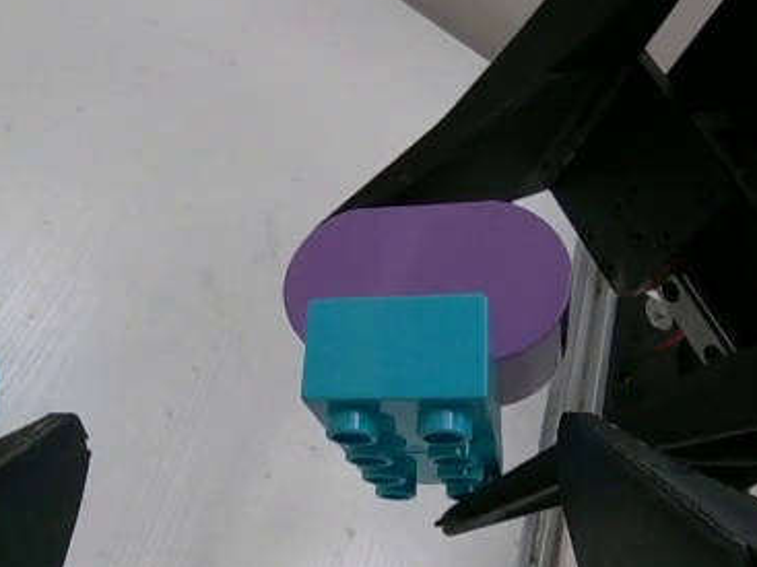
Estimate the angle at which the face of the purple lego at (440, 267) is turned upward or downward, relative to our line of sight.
Up by 28 degrees
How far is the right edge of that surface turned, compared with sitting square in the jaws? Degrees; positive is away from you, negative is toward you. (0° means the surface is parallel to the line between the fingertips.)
-11
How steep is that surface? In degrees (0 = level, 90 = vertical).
39 degrees
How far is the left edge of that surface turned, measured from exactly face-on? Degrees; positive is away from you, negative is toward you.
6
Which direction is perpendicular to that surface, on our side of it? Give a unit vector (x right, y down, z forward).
(-0.17, -0.45, -0.88)
